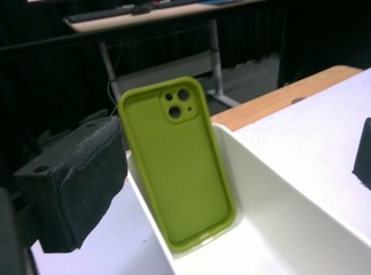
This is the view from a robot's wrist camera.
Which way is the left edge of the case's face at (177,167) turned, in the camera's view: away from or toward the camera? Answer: Toward.
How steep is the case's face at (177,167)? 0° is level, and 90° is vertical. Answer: 64 deg.
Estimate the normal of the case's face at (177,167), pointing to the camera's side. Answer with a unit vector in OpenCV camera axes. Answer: (0.29, 0.05, -0.95)
